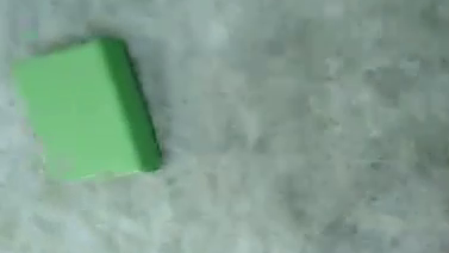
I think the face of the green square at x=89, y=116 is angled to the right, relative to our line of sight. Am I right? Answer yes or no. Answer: No.
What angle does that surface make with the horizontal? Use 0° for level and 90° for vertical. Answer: 4°.
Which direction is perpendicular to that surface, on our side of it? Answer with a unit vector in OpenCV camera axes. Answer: [-0.56, 0.17, -0.81]
